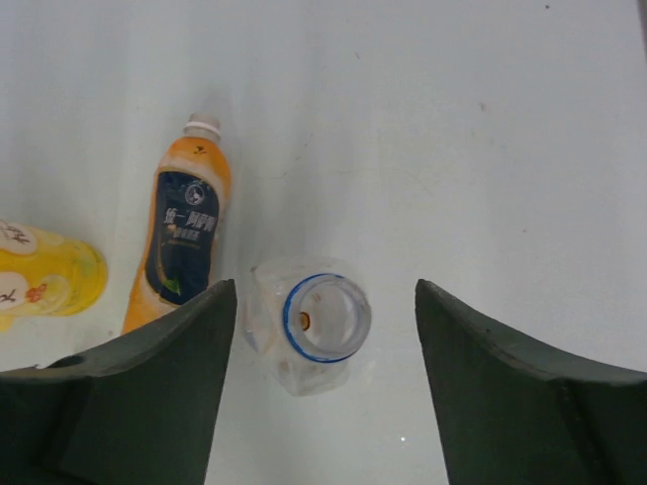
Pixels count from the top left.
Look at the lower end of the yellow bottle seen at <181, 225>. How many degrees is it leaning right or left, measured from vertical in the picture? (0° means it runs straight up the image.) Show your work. Ends: lower <151, 337>; upper <211, 116>
Result: Left by 15°.
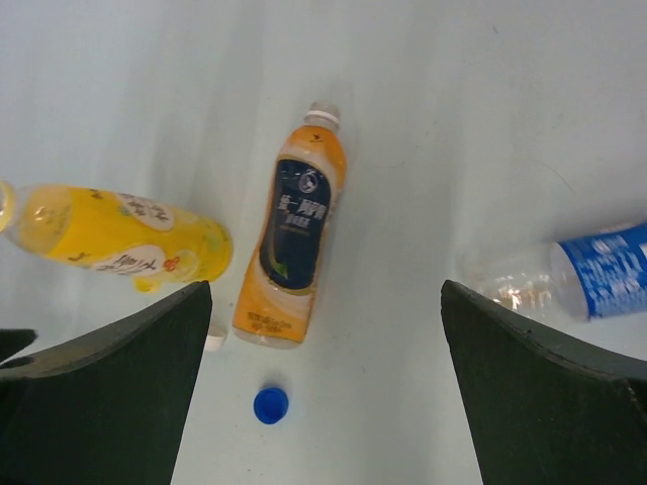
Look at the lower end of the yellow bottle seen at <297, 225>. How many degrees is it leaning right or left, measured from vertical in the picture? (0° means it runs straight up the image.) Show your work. Ends: lower <267, 345>; upper <327, 103>
Result: Left by 14°.
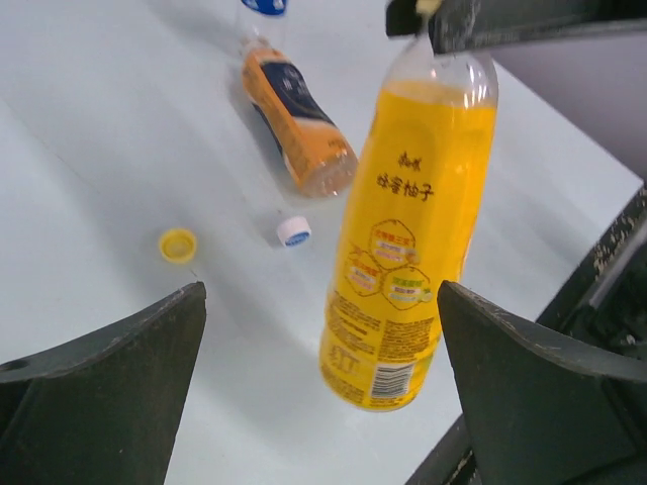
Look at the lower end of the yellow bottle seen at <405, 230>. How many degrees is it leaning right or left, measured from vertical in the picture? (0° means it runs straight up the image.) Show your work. Ends: lower <360, 406>; upper <452, 39>
Result: Left by 14°.
